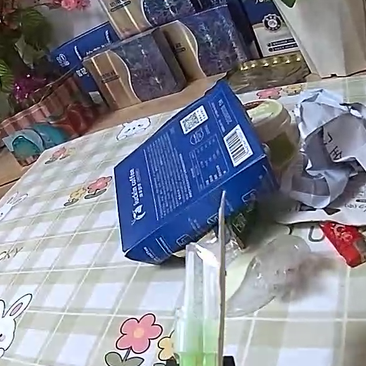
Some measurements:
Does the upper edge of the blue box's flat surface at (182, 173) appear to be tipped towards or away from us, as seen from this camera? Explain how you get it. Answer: Normal (right, down, forward): [-0.63, -0.45, -0.63]
Result: away
